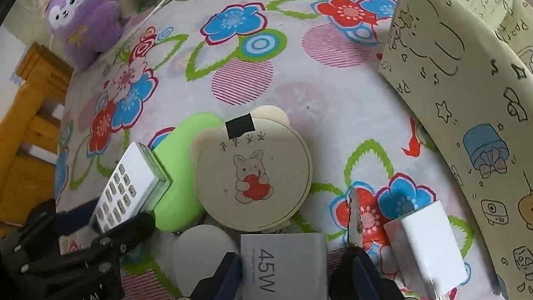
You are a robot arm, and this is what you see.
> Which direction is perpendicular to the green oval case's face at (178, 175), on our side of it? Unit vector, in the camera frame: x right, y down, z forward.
[-0.23, -0.38, -0.89]
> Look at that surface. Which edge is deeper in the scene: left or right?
left
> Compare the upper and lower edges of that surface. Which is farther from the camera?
upper
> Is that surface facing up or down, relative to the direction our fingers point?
up
